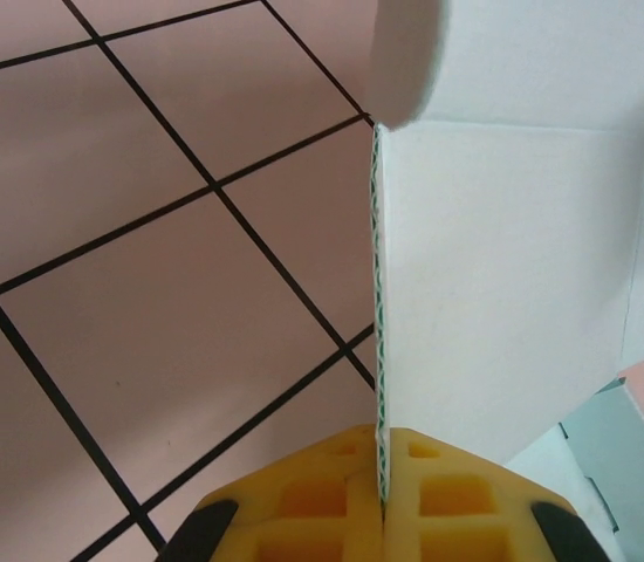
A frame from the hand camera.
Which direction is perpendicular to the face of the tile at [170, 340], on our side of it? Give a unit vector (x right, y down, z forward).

[0.22, -0.39, -0.90]

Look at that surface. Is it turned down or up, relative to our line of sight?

Up

